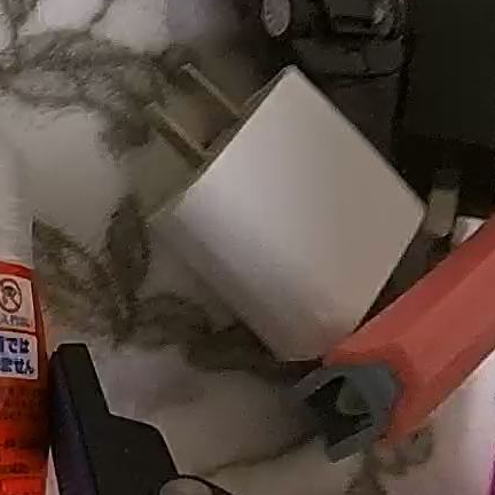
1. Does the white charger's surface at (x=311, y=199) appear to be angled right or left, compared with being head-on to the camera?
right
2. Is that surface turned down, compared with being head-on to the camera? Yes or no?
no
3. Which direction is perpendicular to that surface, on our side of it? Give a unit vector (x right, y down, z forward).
(0.45, -0.19, -0.87)
